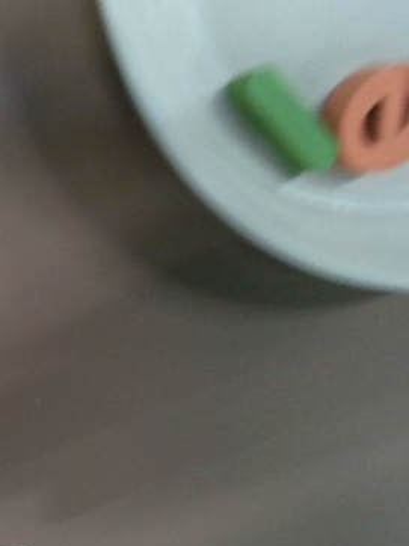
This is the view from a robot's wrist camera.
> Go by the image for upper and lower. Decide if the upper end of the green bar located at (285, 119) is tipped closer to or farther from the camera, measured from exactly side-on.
Closer
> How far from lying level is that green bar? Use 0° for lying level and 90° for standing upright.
4 deg
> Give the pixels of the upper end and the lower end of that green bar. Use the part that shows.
(243, 71) and (329, 169)
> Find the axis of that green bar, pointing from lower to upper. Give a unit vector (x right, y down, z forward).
(-0.61, -0.66, -0.43)
